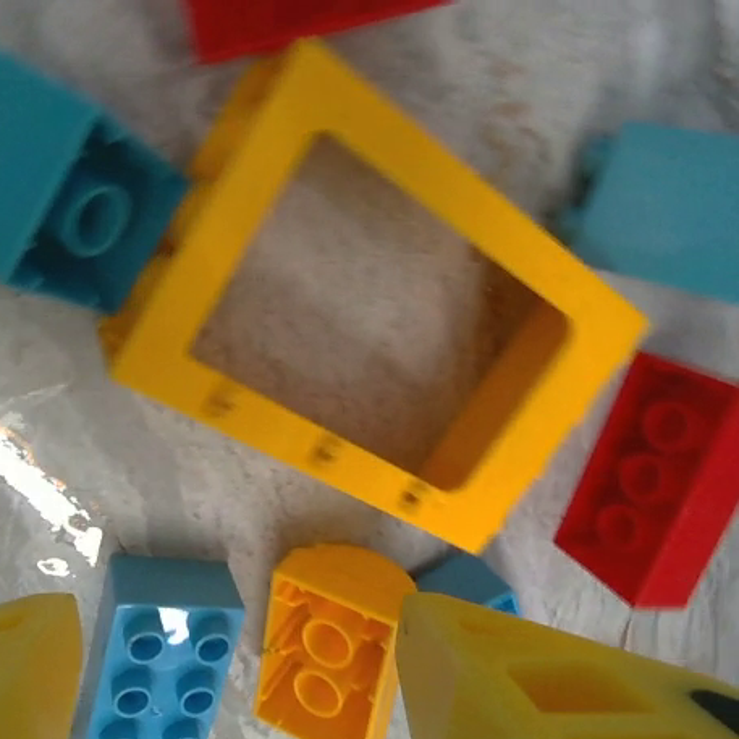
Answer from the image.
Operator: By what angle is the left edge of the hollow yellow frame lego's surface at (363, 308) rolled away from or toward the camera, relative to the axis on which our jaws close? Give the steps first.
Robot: Normal (right, down, forward): x=0.43, y=0.32, z=-0.84
Line between the fingertips: x=0.98, y=0.00, z=0.20
Result: 15 degrees toward the camera
